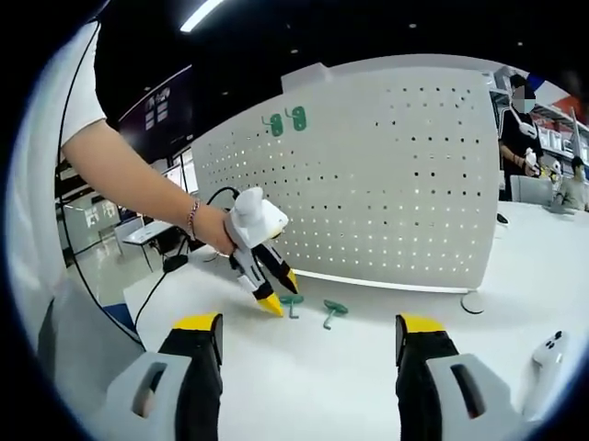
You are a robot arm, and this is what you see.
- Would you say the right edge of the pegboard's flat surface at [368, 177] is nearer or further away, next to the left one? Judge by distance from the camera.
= nearer
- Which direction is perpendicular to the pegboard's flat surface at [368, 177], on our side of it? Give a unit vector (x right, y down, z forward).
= [-0.54, 0.32, -0.78]
